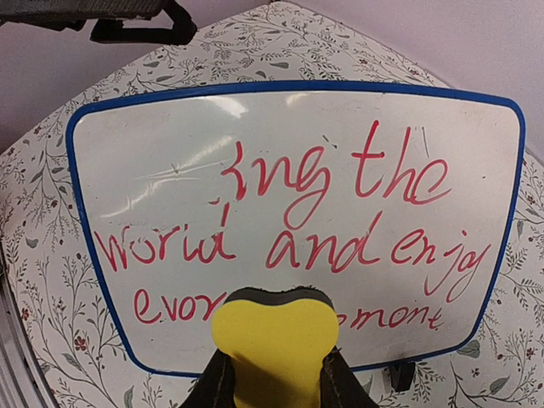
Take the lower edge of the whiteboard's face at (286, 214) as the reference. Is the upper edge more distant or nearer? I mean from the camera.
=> Nearer.
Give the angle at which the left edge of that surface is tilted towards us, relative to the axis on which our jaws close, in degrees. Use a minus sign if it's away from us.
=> 1
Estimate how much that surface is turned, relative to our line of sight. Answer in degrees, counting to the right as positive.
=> 4
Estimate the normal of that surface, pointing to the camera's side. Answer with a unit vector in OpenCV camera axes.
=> [0.02, 0.31, -0.95]
